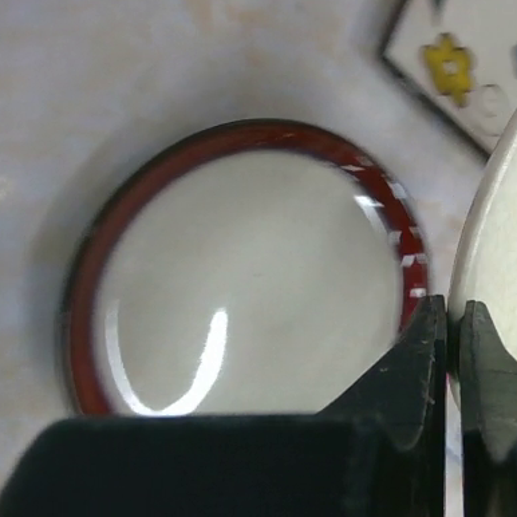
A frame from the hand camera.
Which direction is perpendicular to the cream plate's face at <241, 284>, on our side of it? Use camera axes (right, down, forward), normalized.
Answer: [0.42, 0.13, -0.90]
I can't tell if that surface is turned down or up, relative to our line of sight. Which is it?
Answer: Down
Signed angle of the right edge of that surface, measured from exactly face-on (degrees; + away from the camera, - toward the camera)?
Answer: 24
